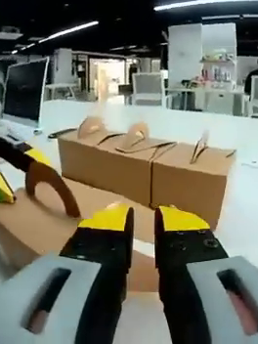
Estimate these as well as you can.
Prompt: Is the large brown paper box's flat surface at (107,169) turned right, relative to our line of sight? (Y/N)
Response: N

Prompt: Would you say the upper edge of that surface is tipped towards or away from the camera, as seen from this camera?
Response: Towards the camera.

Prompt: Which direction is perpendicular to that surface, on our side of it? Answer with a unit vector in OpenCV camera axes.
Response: (-0.55, 0.39, -0.74)

